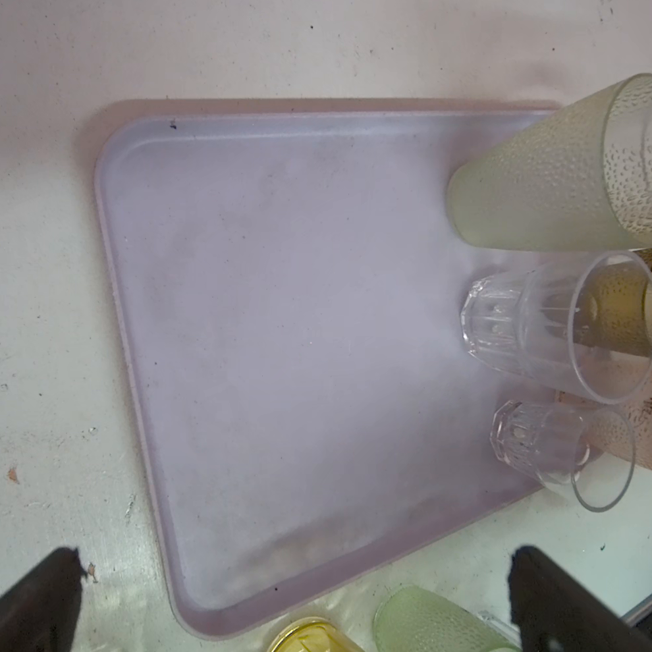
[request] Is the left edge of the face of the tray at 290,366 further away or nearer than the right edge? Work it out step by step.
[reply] Normal (right, down, forward): (0.47, 0.05, -0.88)
Result: Nearer.
